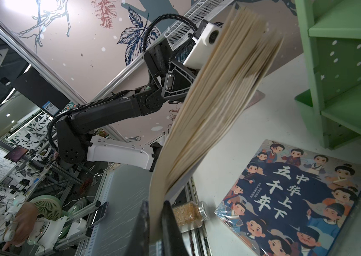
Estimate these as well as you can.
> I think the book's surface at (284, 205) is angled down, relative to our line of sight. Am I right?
No
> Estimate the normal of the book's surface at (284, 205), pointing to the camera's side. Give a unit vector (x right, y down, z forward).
x=-0.53, y=-0.65, z=-0.54
